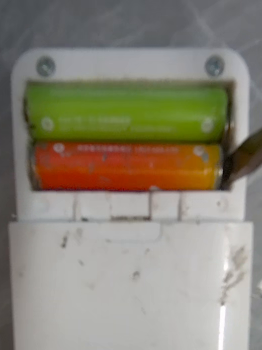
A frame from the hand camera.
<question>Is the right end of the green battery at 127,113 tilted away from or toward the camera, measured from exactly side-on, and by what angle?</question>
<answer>0°</answer>
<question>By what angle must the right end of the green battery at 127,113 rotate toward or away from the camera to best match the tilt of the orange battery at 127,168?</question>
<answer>Turn it toward the camera by 1°</answer>
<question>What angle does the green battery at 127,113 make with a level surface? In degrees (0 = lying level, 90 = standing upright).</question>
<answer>6°</answer>
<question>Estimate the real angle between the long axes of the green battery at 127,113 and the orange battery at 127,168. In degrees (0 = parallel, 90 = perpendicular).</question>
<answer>1°</answer>
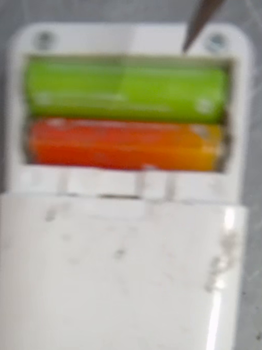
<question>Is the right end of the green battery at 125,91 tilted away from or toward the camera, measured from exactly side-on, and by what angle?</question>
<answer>Toward by 4°</answer>
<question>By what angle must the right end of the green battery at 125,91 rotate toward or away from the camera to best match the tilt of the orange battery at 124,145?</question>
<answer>0°</answer>
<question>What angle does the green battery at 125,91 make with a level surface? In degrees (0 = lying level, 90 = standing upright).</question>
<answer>0°</answer>
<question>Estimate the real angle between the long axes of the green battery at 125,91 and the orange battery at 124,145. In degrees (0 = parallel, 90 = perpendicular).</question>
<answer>1°</answer>
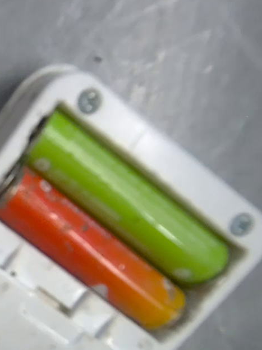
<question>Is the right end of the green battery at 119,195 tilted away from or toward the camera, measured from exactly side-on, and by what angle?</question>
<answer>Away by 29°</answer>
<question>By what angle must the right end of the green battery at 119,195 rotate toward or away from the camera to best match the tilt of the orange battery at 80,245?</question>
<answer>0°</answer>
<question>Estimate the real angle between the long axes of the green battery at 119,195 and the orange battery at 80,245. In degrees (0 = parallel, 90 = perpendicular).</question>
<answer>0°</answer>
